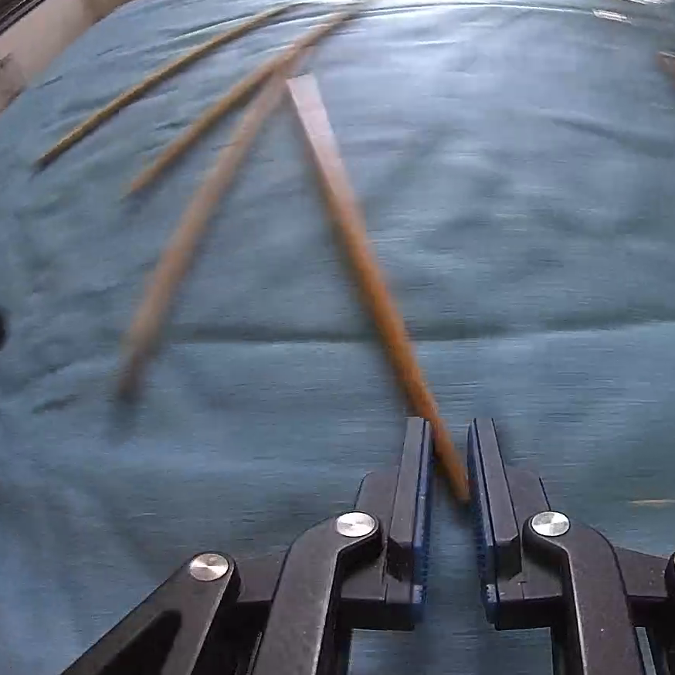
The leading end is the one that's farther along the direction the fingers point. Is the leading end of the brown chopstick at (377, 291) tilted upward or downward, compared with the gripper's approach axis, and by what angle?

41 degrees up

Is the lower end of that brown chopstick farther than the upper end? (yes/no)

no

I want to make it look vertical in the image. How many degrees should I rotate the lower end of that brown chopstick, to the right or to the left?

turn it 22 degrees left

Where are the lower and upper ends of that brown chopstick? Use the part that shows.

(466, 502) and (297, 77)

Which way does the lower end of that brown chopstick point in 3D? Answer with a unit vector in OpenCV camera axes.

[0.26, 0.80, -0.55]

